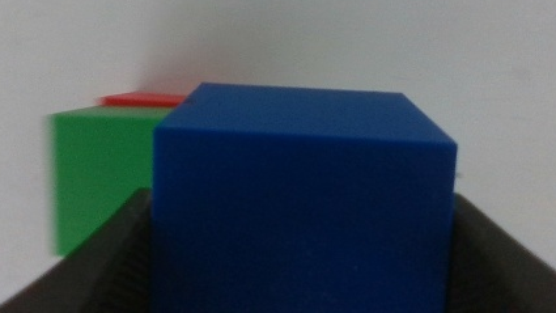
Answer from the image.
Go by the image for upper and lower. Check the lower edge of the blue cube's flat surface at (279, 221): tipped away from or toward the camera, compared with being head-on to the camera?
away

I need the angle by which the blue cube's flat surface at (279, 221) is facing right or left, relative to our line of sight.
right by 2°

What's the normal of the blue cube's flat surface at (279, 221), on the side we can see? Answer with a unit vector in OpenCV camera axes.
(0.03, 0.22, -0.98)

